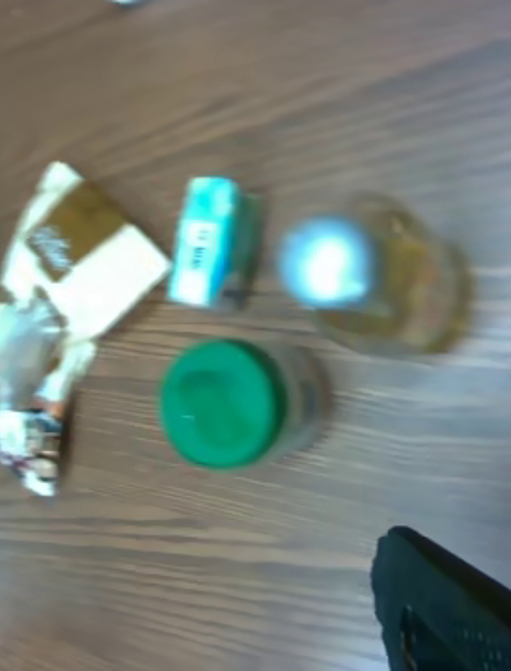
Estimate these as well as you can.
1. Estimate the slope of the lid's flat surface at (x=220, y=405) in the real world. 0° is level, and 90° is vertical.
1°
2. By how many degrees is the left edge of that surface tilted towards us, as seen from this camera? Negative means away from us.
-29
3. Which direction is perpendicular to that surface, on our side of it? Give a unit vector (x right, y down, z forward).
x=-0.44, y=-0.05, z=-0.90
